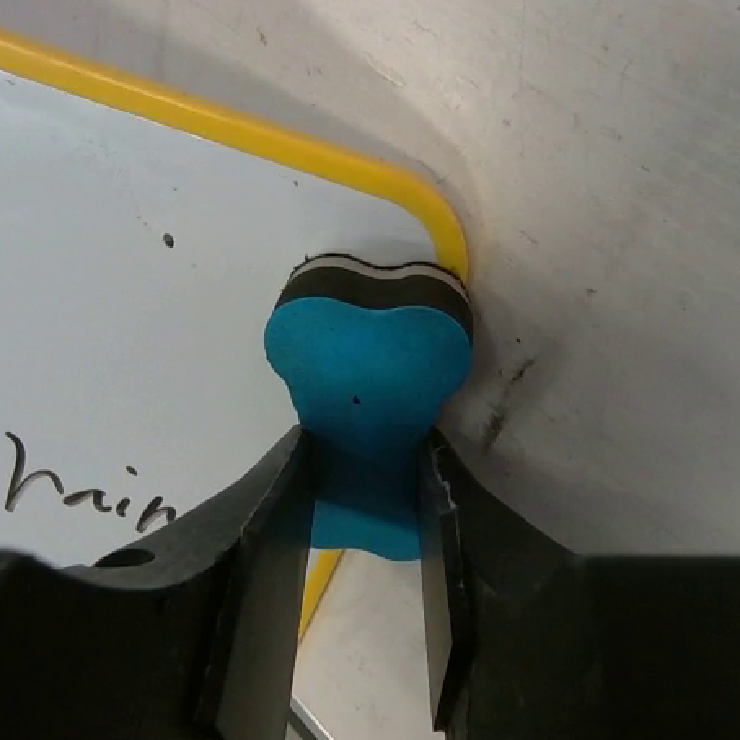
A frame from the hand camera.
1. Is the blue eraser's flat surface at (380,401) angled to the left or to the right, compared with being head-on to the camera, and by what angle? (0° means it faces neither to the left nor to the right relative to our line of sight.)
2° left
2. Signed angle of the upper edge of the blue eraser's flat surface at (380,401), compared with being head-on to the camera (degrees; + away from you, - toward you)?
-39
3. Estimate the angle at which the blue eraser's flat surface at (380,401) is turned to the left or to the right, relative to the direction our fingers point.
0°
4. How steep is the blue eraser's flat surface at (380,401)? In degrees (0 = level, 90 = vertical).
39°
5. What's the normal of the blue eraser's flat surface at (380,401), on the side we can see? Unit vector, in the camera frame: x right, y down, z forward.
x=-0.04, y=0.58, z=-0.81
